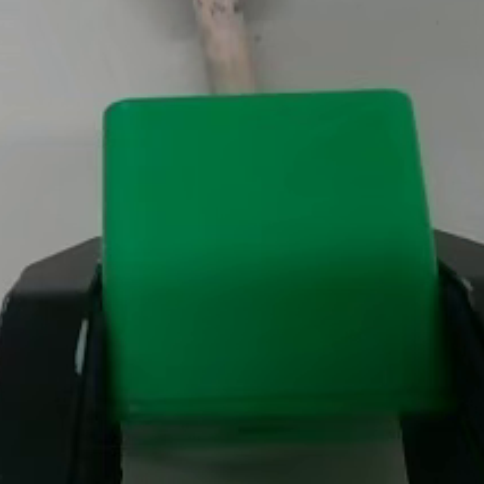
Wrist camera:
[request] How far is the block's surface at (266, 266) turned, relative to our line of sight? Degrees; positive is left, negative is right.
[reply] -3
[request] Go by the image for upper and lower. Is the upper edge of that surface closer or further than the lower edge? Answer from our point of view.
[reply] further
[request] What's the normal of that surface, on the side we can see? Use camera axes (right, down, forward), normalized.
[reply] (0.02, -0.30, -0.95)
